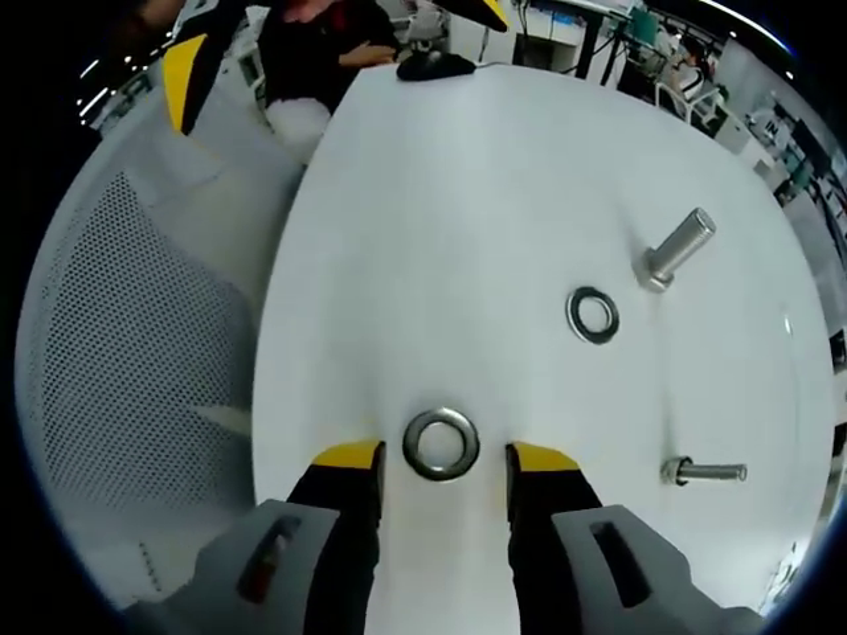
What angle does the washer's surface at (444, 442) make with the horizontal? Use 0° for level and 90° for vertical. 1 degree.
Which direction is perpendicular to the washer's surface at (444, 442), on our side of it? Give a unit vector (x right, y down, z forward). x=-0.06, y=-0.36, z=-0.93
